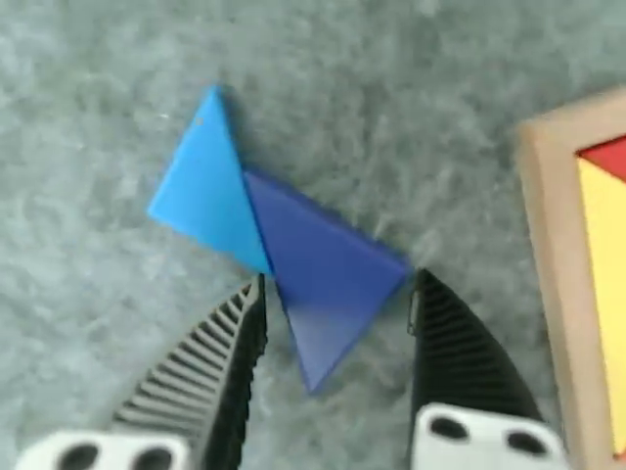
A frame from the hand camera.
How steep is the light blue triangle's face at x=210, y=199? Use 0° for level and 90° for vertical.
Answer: 3 degrees
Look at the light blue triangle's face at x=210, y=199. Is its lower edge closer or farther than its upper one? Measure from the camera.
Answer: Farther
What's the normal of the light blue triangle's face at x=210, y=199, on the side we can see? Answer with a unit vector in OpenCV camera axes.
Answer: (0.06, 0.32, -0.94)
